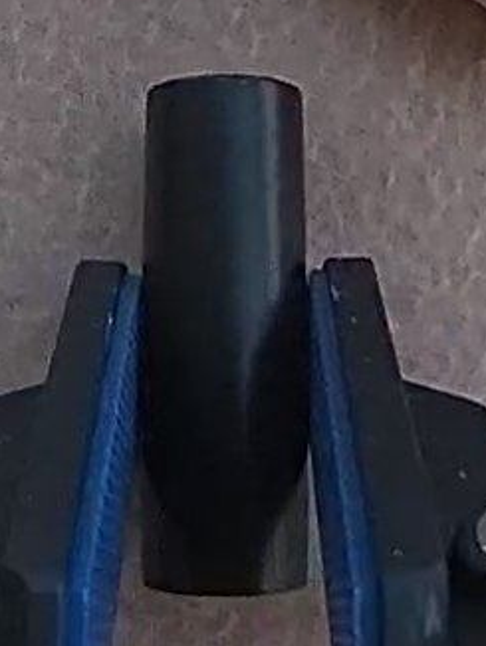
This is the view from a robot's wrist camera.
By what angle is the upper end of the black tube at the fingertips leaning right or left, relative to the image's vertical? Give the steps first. Ends: upper x=223, y=74; lower x=229, y=597
Result: Left by 1 degree
